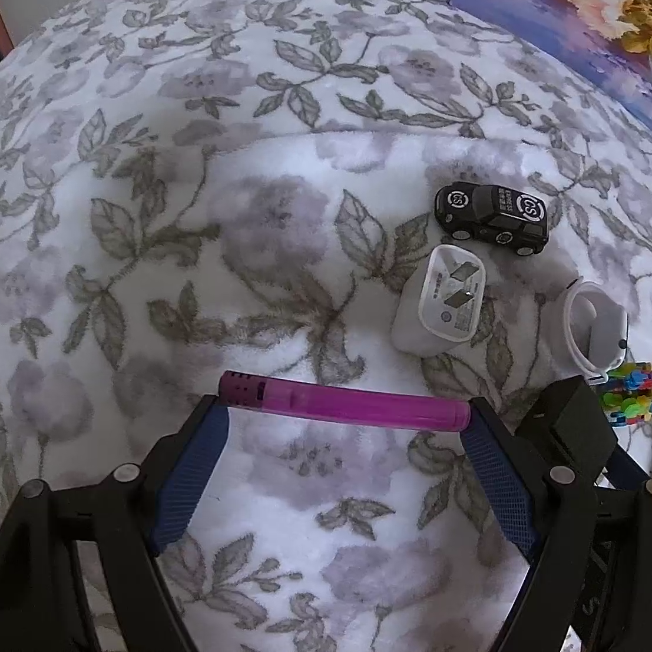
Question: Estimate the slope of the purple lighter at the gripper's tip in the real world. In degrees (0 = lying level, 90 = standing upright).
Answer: 2 degrees.

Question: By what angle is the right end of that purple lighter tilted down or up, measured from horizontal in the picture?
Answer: 7 degrees down.

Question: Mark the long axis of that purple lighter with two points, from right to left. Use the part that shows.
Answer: (470, 418) and (218, 387)

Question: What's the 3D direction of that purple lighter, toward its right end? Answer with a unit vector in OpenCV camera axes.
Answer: (0.99, 0.14, 0.00)

